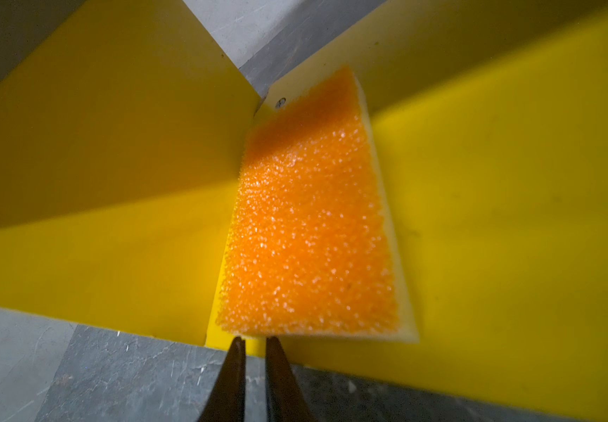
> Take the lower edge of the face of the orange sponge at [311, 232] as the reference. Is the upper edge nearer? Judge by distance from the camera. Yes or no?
no
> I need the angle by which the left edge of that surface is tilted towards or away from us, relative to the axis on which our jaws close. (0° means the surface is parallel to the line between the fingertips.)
38 deg away from us
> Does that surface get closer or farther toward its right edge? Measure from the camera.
closer
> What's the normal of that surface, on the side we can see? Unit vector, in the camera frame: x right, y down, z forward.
[-0.46, -0.44, -0.77]
